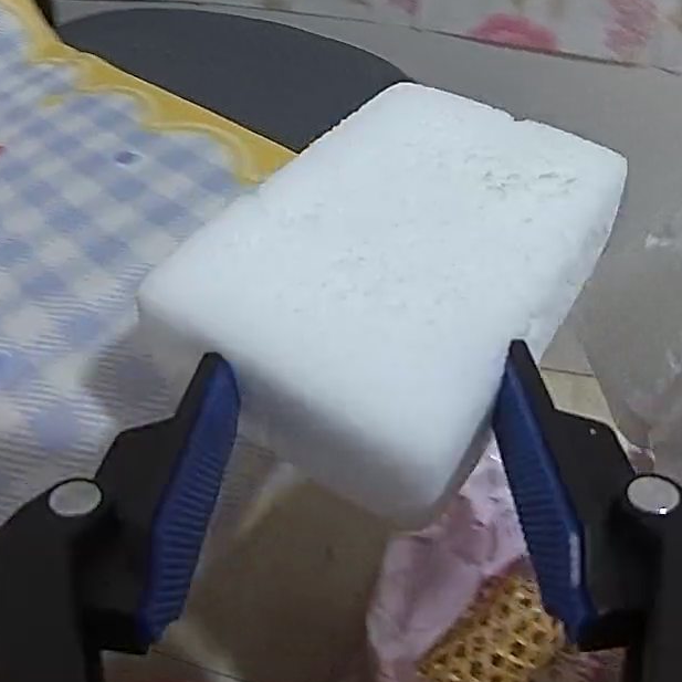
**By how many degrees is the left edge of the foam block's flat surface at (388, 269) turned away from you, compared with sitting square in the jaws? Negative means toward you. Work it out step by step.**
Normal (right, down, forward): (0.01, -0.62, -0.78)
Line between the fingertips: (1.00, 0.01, -0.02)
Result: -1

